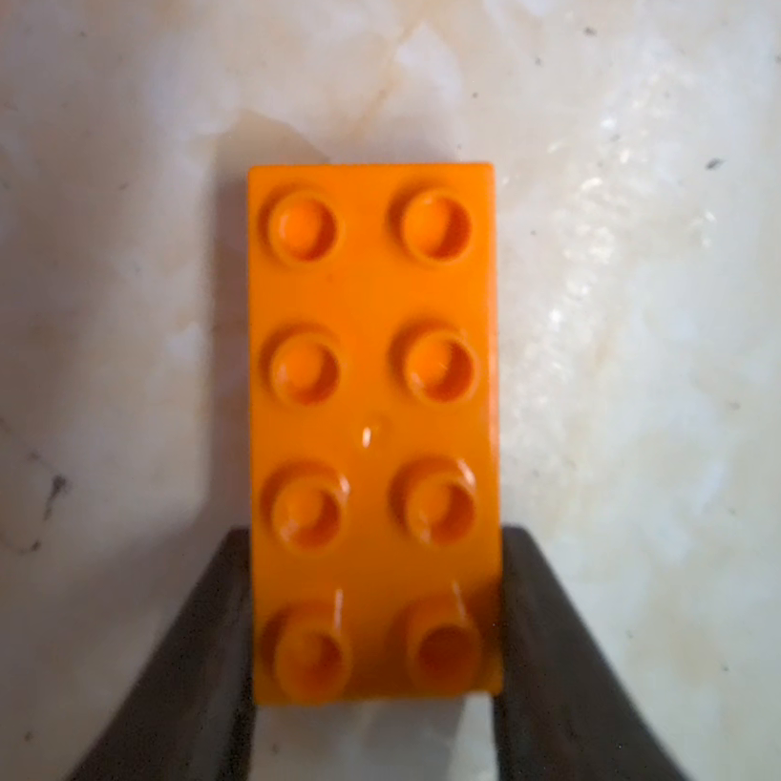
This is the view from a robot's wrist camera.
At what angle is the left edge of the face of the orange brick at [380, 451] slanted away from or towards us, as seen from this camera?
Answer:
towards by 3 deg
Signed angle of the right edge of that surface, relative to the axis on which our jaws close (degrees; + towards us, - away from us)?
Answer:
-2
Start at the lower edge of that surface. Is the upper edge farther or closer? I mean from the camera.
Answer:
closer
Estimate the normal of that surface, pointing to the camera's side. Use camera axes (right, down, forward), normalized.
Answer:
x=0.06, y=0.23, z=-0.97
